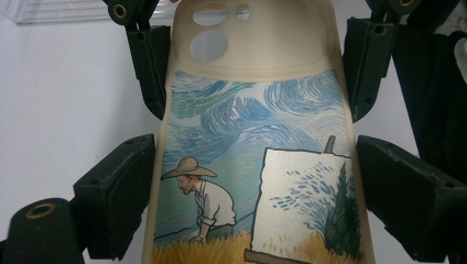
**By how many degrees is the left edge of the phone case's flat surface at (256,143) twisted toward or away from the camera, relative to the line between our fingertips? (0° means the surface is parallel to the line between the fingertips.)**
0 degrees

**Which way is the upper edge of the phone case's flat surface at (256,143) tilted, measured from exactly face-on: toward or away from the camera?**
Away from the camera

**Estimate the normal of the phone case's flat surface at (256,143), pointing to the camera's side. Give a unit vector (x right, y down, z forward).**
[0.00, -0.34, -0.94]

